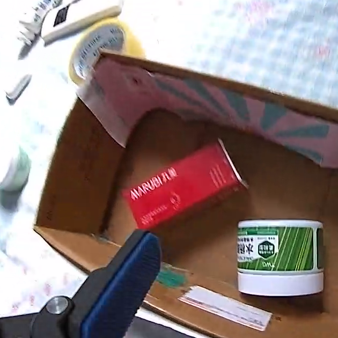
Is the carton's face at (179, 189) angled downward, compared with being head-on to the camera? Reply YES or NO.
NO

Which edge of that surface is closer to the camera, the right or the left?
right

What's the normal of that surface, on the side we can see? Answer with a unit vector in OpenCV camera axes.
[-0.39, -0.22, -0.90]

